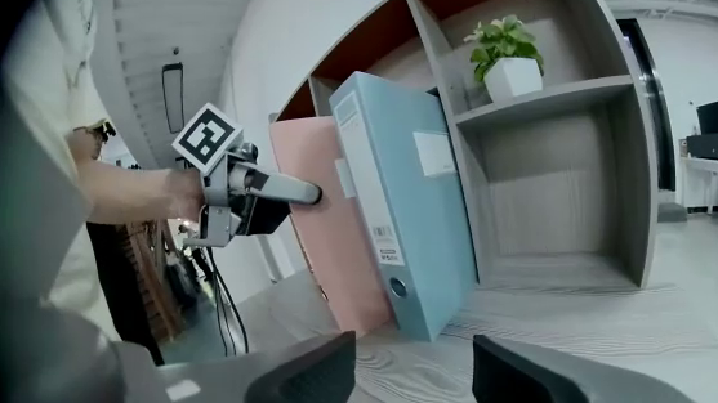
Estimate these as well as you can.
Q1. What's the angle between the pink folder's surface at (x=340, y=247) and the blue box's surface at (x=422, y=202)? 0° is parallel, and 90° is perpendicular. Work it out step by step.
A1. Normal (right, down, forward): [0.30, -0.10, -0.95]
Other normal: [0.51, -0.17, -0.84]
Result: 14 degrees.

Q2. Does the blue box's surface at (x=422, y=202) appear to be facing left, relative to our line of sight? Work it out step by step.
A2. Normal (right, down, forward): [0.51, -0.17, -0.84]
Result: No.

